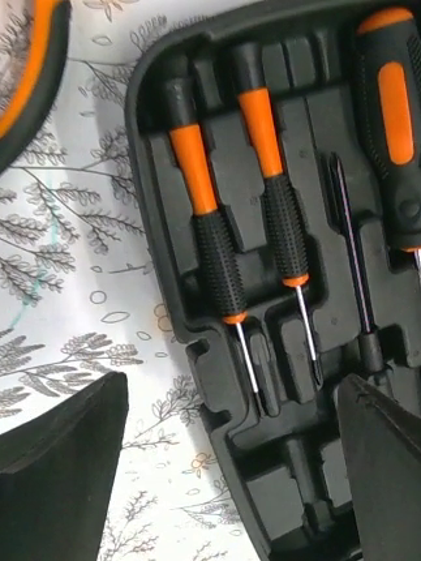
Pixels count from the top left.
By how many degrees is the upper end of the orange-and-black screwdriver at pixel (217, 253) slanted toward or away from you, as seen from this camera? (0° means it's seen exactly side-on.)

toward by 14°

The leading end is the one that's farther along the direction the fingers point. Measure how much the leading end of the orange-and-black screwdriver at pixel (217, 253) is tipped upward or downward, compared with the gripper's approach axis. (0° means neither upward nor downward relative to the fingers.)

up by 61°

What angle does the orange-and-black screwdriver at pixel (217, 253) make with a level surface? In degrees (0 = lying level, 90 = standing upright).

1°

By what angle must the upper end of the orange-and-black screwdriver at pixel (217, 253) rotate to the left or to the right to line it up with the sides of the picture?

turn it right by 15°

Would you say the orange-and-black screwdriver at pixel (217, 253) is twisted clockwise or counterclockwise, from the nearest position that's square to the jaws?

CCW

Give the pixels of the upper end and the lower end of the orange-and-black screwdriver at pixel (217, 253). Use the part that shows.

(169, 79) and (261, 414)

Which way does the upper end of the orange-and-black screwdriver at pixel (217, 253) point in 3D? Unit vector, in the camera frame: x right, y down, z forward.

x=-0.26, y=-0.93, z=-0.26

